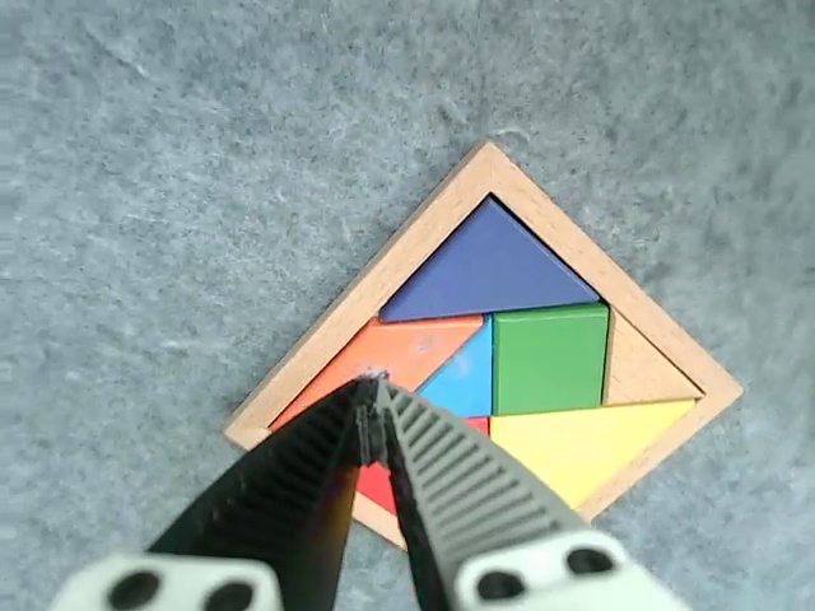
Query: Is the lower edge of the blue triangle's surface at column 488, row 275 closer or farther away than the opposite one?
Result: farther away
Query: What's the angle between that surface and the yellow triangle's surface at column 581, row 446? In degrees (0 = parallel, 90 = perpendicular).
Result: 2 deg
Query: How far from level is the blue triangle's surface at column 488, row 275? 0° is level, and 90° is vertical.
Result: 1 deg
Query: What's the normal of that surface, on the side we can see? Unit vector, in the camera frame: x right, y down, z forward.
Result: x=0.06, y=0.34, z=-0.94
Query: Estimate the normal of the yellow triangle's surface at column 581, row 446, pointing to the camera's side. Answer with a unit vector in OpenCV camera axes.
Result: x=0.08, y=0.36, z=-0.93
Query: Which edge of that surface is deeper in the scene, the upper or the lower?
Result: lower
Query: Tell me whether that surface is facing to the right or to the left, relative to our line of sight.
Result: right
